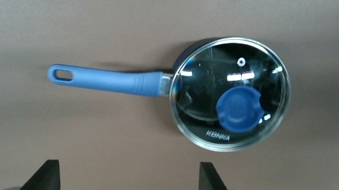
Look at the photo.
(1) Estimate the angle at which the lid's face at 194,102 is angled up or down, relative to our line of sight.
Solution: Down by 19 deg
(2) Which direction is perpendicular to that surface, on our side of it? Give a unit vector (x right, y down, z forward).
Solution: x=0.01, y=0.29, z=-0.96
